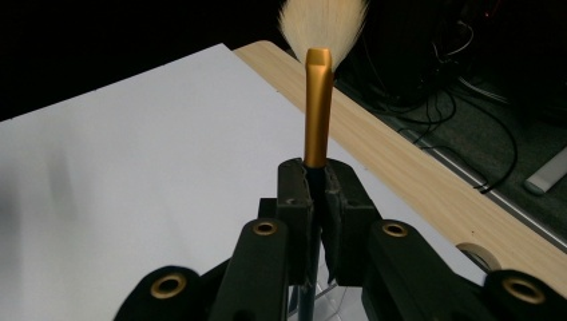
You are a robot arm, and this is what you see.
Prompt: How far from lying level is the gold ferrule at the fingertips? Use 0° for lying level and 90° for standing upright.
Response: 64°

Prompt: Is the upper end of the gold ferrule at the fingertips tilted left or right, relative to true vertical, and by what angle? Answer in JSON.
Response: {"direction": "right", "degrees": 1}

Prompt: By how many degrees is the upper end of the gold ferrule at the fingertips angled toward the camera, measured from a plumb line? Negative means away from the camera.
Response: -26

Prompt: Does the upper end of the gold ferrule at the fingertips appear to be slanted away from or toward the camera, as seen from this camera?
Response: toward

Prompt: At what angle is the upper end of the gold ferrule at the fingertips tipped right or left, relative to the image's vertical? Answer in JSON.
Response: {"direction": "right", "degrees": 3}

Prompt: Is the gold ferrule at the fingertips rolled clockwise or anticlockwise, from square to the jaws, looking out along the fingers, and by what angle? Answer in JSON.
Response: {"direction": "none", "degrees": 0}

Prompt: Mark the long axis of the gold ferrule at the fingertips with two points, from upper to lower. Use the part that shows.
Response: (321, 48) and (315, 168)

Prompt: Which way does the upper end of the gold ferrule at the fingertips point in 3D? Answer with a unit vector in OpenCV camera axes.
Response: [0.00, -0.91, -0.42]

